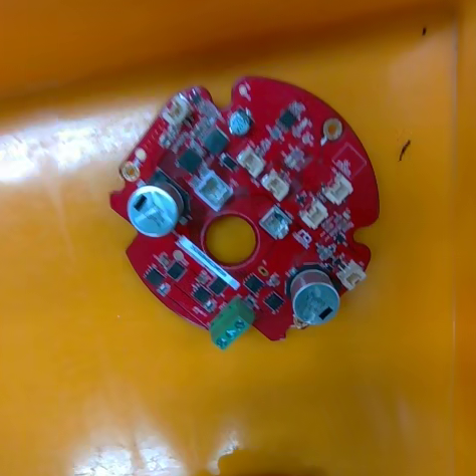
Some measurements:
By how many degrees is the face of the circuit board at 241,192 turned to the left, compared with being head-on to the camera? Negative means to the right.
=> 2
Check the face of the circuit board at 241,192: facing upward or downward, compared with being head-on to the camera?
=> downward
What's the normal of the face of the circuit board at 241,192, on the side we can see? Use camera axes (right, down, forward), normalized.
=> [-0.04, 0.25, -0.97]
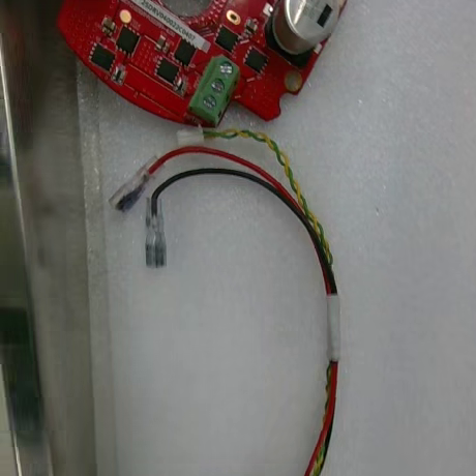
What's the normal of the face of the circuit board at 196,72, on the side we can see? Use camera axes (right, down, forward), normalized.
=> [0.17, 0.12, -0.98]
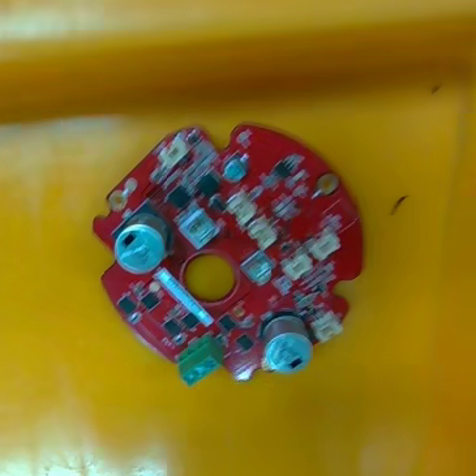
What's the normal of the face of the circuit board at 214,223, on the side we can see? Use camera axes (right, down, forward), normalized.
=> [0.01, 0.29, -0.96]
